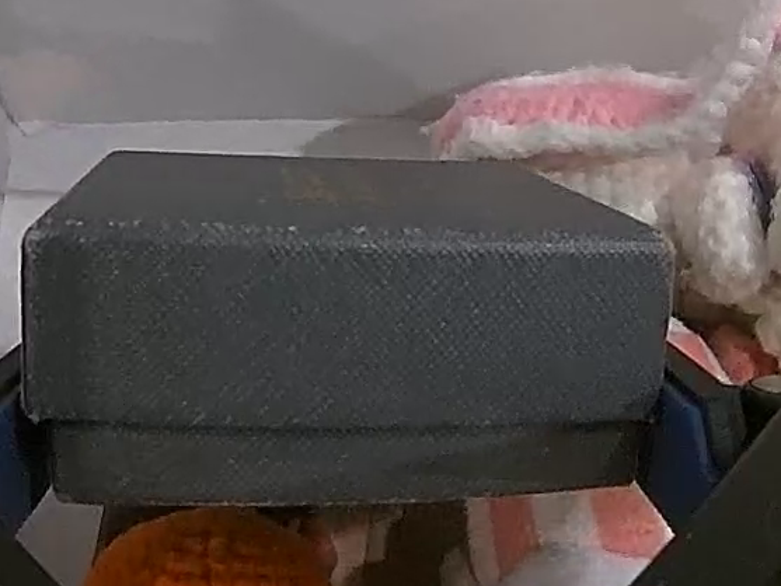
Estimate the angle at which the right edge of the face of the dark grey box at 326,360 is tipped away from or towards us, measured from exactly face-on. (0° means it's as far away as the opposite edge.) 5° away from us
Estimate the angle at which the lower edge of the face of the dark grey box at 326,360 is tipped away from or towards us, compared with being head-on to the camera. 19° away from us
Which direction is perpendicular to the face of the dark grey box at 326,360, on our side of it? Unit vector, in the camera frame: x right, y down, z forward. [0.15, 0.27, -0.95]
